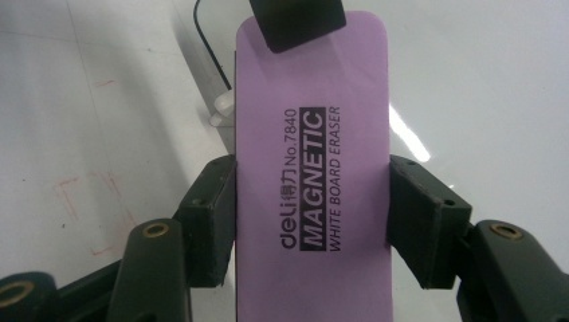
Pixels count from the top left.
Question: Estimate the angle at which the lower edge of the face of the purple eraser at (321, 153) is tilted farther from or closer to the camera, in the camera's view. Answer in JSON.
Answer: {"direction": "none", "degrees": 0}

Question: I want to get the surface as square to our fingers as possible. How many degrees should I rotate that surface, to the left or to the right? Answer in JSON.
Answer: {"turn": "right", "degrees": 3}

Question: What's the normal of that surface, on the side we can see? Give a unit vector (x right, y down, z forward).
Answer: [-0.04, 0.02, -1.00]

